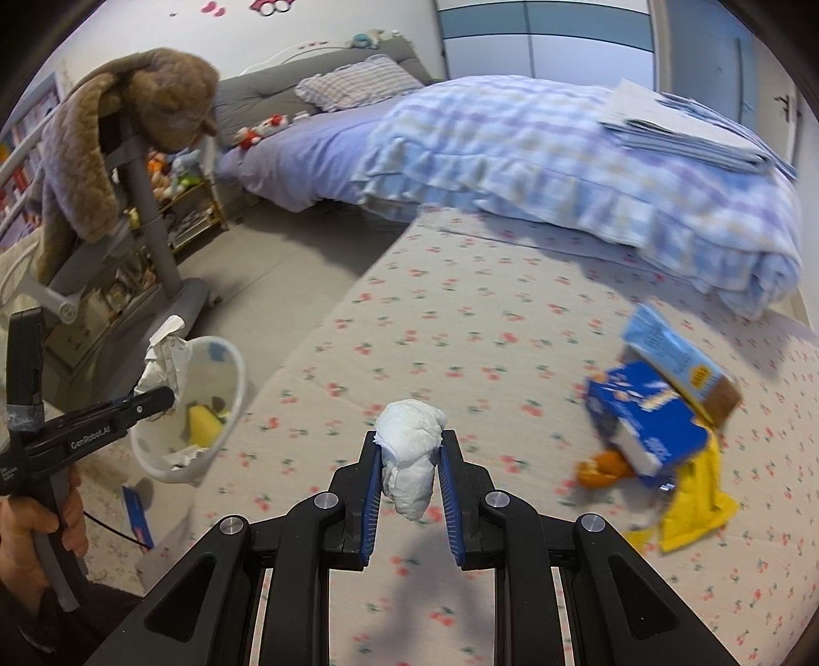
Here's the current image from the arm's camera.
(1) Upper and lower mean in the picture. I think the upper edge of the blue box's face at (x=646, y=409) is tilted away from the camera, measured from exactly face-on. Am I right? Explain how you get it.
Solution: Normal (right, down, forward): [-0.19, -0.86, -0.48]
Result: yep
